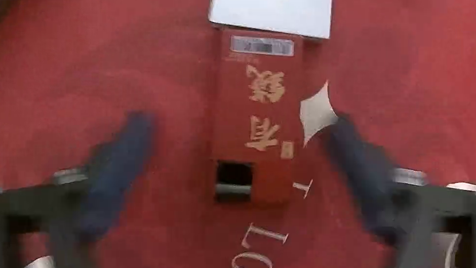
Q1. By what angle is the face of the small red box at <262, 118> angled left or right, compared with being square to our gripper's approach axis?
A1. 0°.

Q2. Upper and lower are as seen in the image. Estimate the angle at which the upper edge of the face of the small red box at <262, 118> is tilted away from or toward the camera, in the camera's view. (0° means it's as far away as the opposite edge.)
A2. 3° toward the camera.

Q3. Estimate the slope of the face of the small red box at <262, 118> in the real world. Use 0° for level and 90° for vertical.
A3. 1°.

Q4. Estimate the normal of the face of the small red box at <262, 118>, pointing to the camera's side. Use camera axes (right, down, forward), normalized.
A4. (0.00, 0.10, -0.99)

